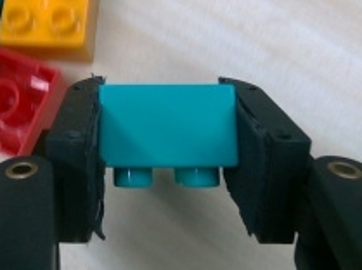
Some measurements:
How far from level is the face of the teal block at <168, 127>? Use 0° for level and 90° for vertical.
7 degrees
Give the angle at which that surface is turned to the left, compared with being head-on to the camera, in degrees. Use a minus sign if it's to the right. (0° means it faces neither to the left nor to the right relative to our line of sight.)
-5
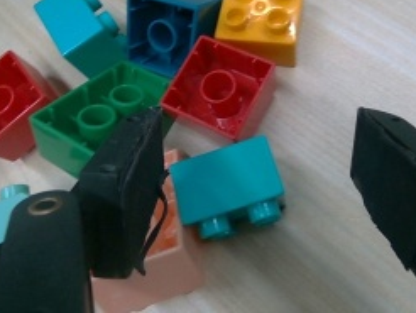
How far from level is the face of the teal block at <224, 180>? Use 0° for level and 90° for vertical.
2 degrees
